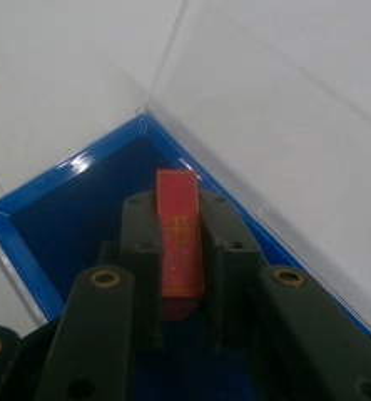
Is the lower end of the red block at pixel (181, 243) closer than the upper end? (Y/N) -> Y
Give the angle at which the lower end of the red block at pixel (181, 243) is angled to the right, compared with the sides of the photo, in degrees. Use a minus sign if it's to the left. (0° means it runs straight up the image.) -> 3
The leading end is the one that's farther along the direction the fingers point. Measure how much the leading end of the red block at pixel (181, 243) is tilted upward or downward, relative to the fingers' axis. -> upward by 45°
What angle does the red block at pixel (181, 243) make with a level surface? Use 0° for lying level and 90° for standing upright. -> 1°
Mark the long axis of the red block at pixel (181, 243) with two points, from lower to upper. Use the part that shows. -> (185, 320) and (176, 170)
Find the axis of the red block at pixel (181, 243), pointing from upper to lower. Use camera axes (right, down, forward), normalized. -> (0.06, 0.89, -0.46)
